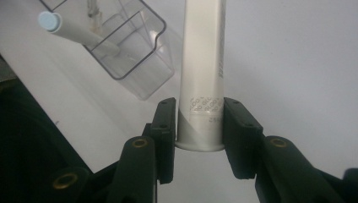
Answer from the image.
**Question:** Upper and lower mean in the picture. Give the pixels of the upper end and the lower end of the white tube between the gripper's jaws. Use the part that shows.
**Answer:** (206, 0) and (199, 151)

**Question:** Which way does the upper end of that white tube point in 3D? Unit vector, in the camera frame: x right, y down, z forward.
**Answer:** [0.06, -1.00, 0.04]

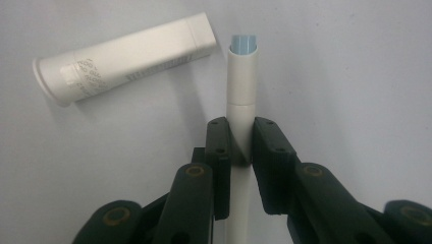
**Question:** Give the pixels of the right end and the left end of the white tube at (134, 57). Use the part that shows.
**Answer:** (211, 29) and (43, 90)

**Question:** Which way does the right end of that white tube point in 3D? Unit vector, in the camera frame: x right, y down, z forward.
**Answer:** [0.89, -0.41, 0.19]

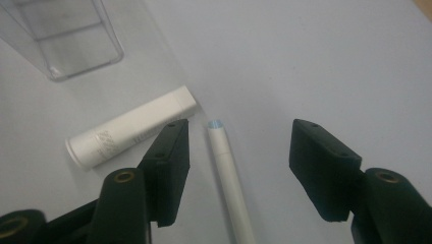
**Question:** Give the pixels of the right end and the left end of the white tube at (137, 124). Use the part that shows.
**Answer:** (192, 96) and (72, 157)

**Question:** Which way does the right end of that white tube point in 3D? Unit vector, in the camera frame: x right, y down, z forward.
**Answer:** [0.82, -0.47, 0.34]

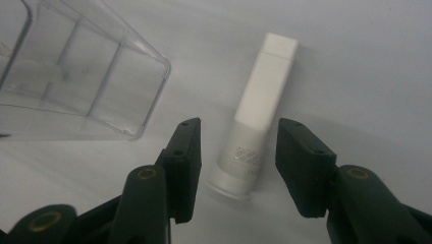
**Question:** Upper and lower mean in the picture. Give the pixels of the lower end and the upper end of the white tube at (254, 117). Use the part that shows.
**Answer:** (227, 195) and (282, 36)

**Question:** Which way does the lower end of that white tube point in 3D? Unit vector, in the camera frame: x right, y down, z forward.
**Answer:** [-0.33, 0.94, -0.05]

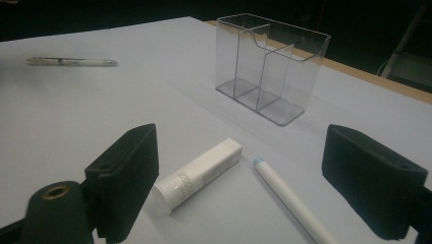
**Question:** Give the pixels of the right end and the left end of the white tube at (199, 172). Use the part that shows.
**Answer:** (239, 144) and (155, 204)

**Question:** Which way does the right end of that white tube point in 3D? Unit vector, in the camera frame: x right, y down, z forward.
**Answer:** [0.68, -0.38, 0.62]

